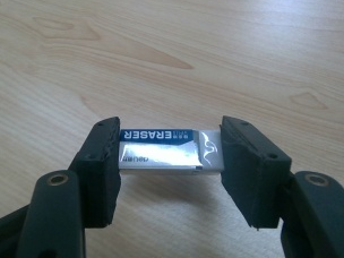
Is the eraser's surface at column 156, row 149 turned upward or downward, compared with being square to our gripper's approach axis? Up
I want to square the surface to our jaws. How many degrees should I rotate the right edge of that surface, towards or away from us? Turn it away from us by 3 deg
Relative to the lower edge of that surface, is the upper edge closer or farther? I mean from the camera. Farther
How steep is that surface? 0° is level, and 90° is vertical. 4 deg
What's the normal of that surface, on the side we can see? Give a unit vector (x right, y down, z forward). (0.04, -0.37, -0.93)
